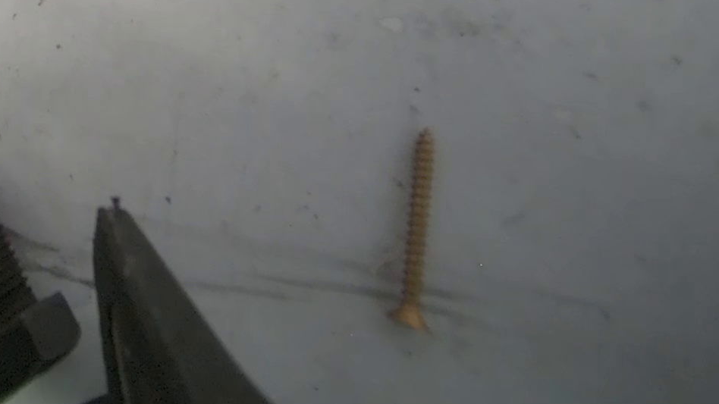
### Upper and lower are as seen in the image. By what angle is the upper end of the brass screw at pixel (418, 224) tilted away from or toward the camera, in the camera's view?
3° away from the camera

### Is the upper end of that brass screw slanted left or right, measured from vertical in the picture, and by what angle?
5° right

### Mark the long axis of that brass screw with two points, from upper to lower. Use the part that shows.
(426, 128) and (408, 328)

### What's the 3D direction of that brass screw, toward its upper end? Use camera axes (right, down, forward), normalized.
x=0.23, y=-0.97, z=0.06

